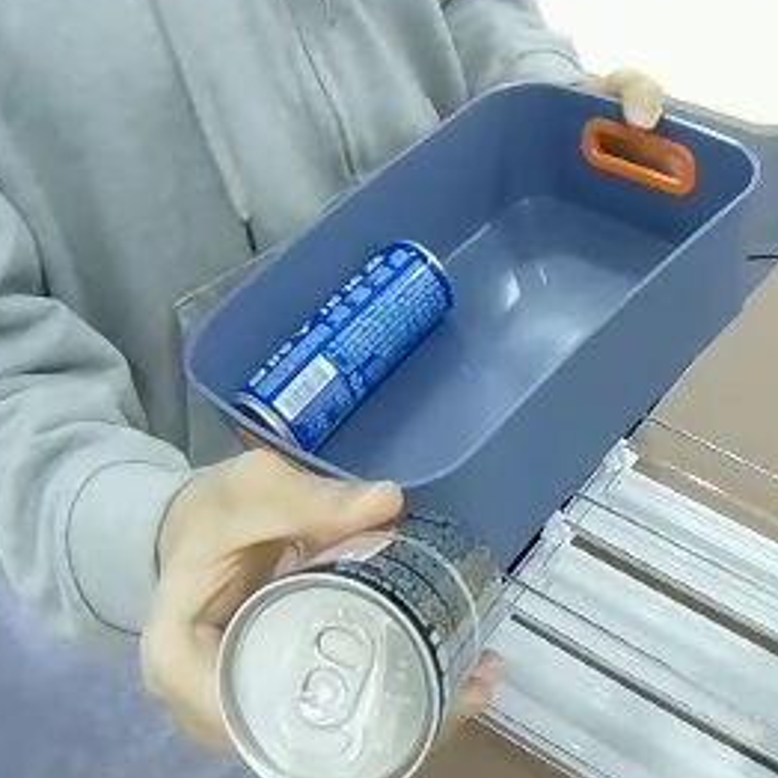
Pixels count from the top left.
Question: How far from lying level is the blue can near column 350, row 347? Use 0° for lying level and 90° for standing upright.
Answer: 3 degrees.

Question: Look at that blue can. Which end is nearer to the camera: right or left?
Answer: The left end.

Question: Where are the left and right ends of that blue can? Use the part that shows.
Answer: column 264, row 433 and column 439, row 264

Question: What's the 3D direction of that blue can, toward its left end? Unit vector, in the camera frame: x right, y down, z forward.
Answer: x=-0.65, y=0.65, z=-0.39

